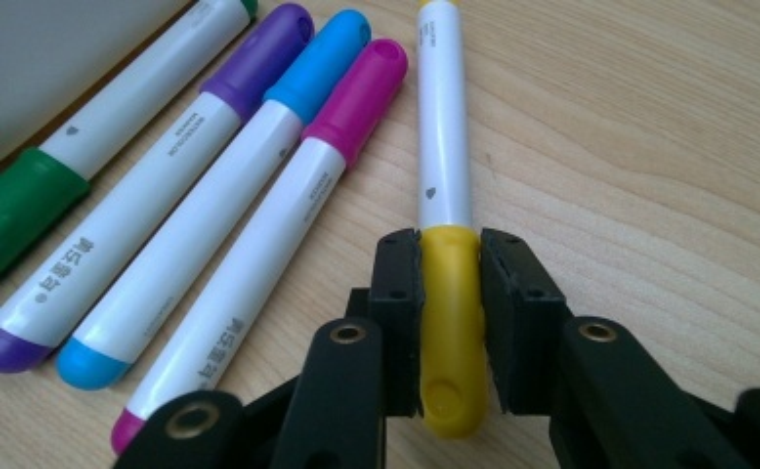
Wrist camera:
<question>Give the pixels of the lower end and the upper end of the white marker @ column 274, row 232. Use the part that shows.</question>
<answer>column 131, row 457 and column 395, row 42</answer>
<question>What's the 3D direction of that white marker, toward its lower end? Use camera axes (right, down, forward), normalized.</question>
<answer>(-0.45, 0.84, -0.31)</answer>
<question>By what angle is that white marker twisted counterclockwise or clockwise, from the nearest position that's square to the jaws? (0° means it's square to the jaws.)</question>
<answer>31° clockwise</answer>
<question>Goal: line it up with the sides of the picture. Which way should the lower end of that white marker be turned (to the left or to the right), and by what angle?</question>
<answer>Turn it 33° to the right</answer>
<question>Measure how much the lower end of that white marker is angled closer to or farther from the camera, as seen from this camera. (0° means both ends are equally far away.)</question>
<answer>15° closer to the camera</answer>
